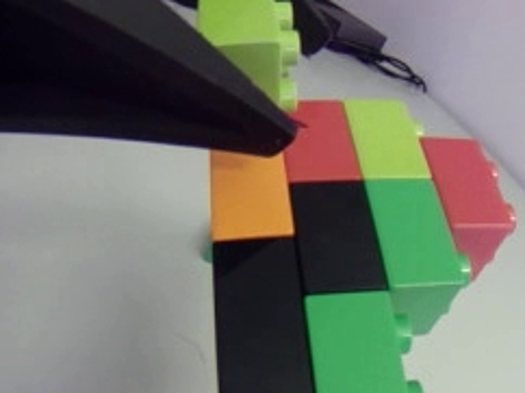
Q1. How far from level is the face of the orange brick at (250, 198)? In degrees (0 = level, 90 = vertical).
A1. 27°

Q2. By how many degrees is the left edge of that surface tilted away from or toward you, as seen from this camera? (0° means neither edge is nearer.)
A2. 4° away

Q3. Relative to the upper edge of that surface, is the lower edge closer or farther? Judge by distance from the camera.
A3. closer

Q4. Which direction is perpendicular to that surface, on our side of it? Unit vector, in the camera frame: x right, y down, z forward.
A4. [-0.03, -0.61, -0.79]

